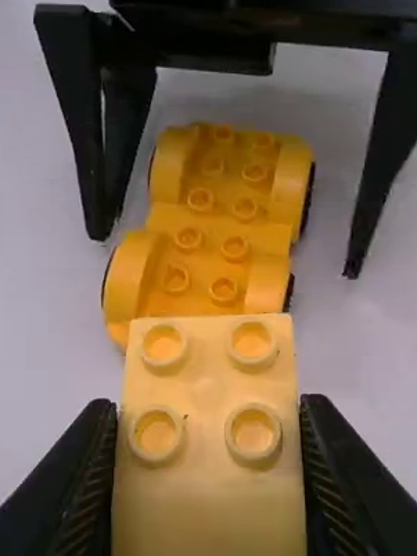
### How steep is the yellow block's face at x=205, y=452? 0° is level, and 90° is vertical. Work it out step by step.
Normal (right, down, forward): x=-0.07, y=-0.49, z=-0.87
Up: x=-0.06, y=-0.46, z=-0.89
Result: 2°.

